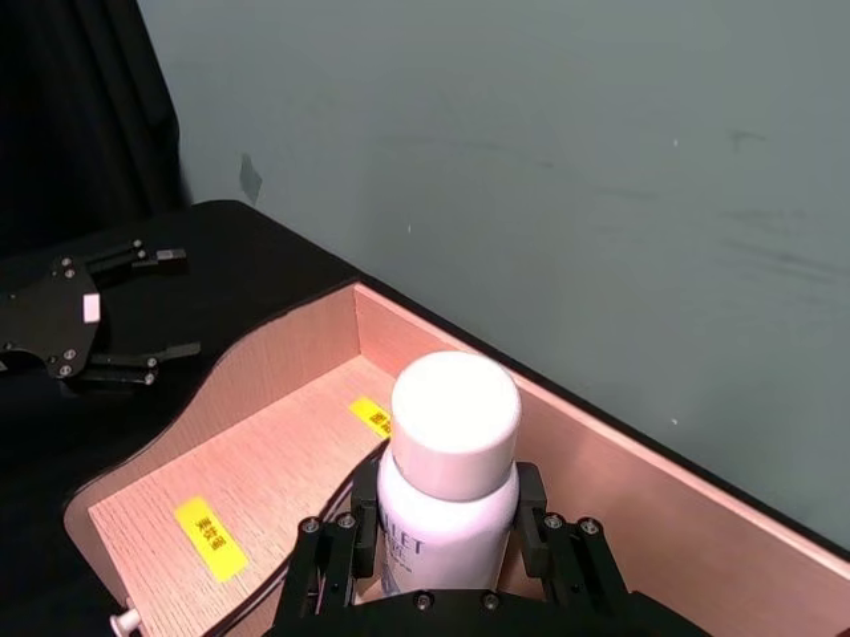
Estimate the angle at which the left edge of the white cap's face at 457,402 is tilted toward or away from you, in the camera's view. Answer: Toward me by 3 degrees
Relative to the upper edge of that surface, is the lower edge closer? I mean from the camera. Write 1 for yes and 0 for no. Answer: 1
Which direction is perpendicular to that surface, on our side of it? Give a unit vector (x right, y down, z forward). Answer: x=0.00, y=-0.76, z=-0.65
